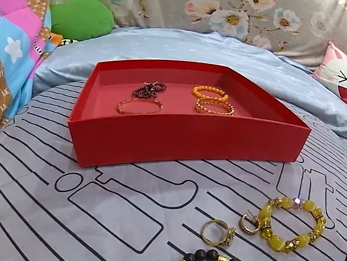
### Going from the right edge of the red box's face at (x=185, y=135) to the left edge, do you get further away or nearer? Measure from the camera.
nearer

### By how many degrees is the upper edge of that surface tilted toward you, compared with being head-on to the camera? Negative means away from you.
35

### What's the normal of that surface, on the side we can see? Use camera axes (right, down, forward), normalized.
x=0.20, y=0.54, z=-0.82

